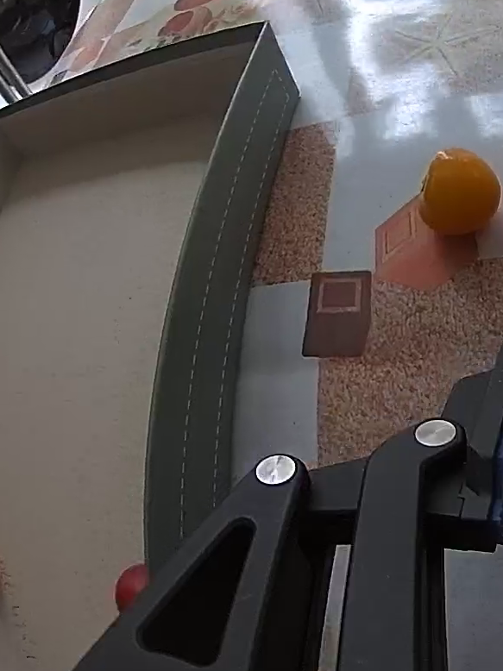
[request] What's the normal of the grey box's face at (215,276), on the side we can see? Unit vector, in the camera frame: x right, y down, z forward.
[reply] (0.86, -0.03, -0.50)
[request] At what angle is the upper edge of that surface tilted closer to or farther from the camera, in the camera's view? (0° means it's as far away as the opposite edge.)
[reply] Farther by 4°
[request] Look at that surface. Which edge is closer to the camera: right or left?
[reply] Left
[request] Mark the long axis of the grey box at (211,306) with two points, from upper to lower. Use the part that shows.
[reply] (289,35) and (199,587)
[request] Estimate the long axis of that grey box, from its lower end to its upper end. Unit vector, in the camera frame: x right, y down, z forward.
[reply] (0.15, -0.93, 0.32)
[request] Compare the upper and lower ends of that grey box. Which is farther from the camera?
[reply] Upper
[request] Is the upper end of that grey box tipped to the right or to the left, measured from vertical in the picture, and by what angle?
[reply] Right by 9°
